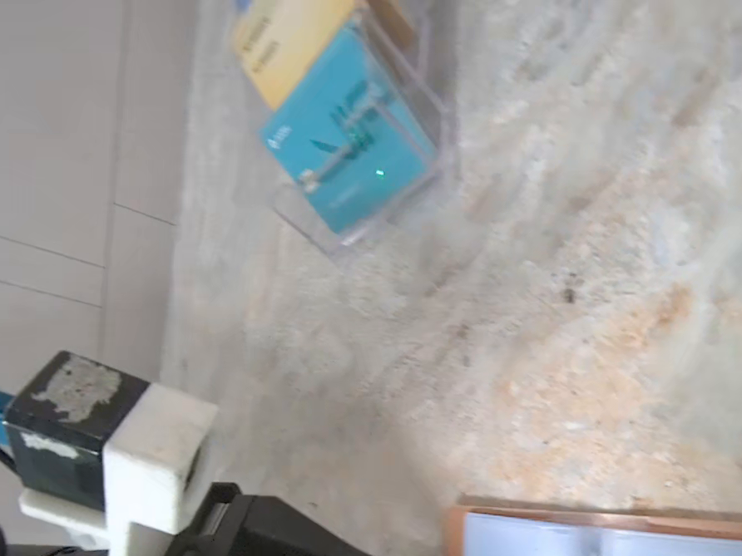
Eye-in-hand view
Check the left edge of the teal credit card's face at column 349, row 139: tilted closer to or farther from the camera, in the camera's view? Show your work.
Normal (right, down, forward): x=-0.53, y=0.57, z=-0.63
Result: farther from the camera
